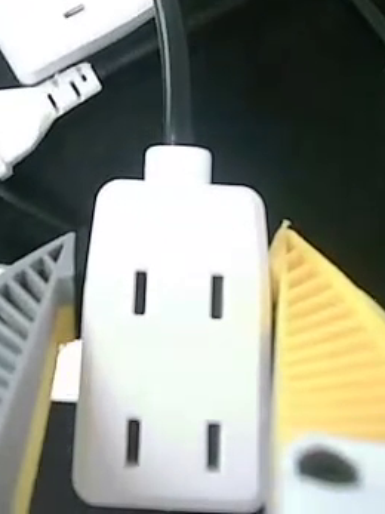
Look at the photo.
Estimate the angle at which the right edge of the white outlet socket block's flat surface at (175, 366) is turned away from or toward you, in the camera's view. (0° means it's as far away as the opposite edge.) away by 1 degree
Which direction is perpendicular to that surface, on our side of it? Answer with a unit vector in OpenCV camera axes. (0.04, -0.19, -0.98)
